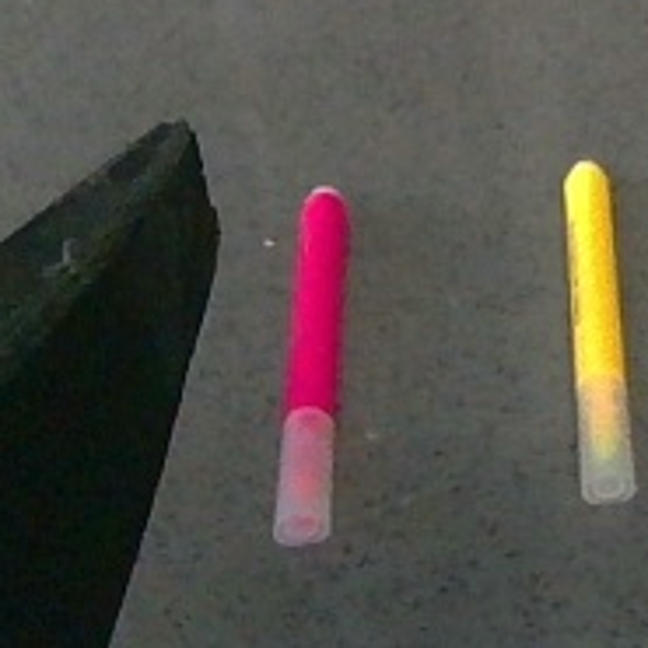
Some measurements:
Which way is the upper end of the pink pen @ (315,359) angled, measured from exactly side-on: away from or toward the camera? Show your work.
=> Ends: upper (328,187); lower (300,544)
Axis, lower to upper (right, down, forward): (0.03, -0.77, 0.64)
Result: away
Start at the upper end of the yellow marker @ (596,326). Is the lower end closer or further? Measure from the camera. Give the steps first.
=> Ends: lower (608,502); upper (586,162)
Axis, upper to lower (right, down, forward): (-0.08, 0.76, -0.64)
Result: closer
